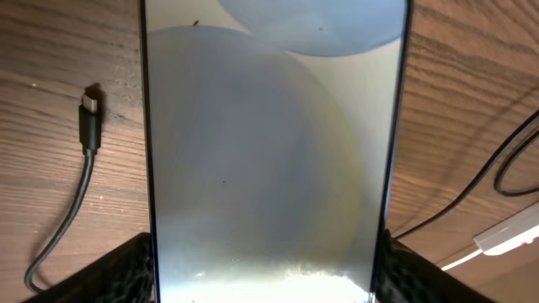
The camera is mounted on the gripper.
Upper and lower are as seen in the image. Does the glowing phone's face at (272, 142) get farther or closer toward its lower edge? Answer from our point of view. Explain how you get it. Normal (right, down, forward): [0.07, 0.24, -0.97]
Result: Farther.
